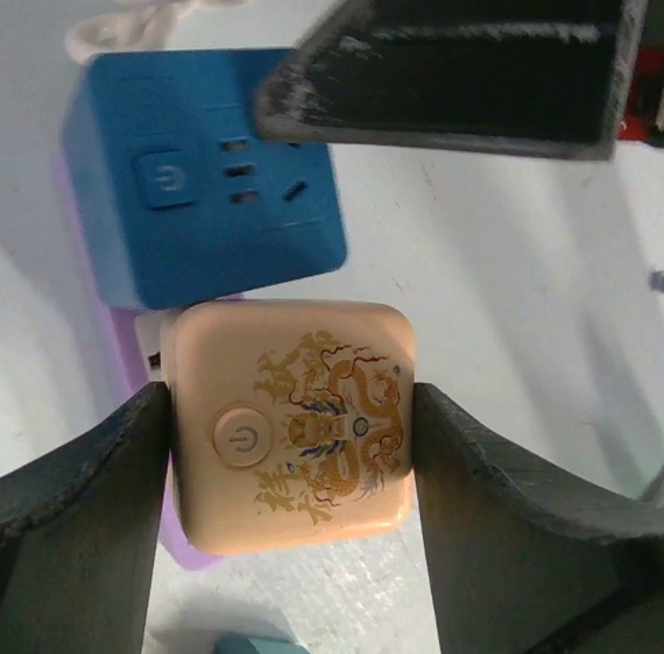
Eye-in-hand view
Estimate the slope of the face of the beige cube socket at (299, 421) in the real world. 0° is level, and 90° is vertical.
15°.
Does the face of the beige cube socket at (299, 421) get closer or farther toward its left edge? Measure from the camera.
Closer.
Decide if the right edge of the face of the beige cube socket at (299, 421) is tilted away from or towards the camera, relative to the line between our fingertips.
Away.
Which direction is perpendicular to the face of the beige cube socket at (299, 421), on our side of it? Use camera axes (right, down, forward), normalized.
x=0.29, y=0.02, z=-0.96
